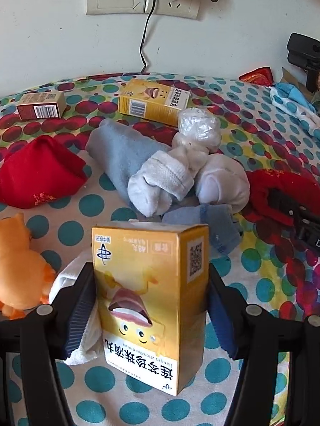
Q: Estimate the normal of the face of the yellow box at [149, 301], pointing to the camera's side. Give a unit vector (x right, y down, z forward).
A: [-0.50, 0.10, -0.86]
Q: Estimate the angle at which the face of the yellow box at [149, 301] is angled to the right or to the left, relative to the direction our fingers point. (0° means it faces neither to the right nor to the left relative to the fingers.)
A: 34° left.
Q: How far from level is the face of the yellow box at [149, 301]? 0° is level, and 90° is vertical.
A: 51°.
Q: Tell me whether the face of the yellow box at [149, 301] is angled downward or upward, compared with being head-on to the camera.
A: Down.
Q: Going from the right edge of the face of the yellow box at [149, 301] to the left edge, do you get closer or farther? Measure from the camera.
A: Farther.
